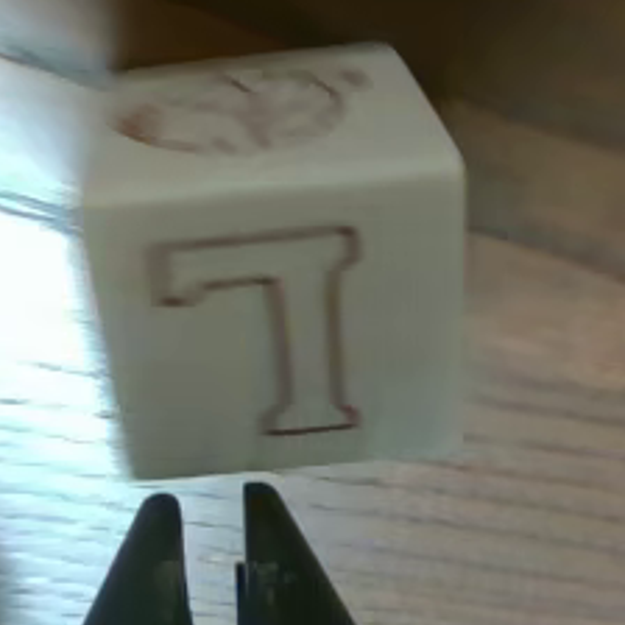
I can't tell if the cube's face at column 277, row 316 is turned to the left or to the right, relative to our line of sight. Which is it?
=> Right.
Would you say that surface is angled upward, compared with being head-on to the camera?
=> No.
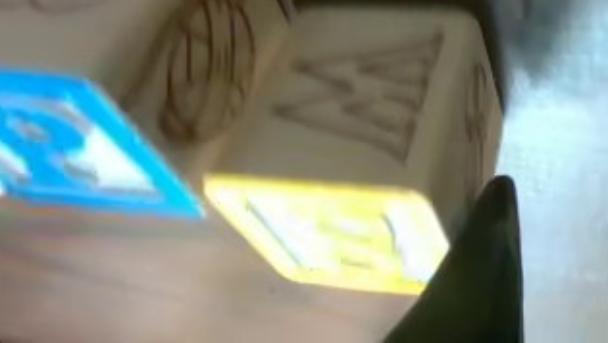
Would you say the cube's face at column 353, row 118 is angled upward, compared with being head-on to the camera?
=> Yes.
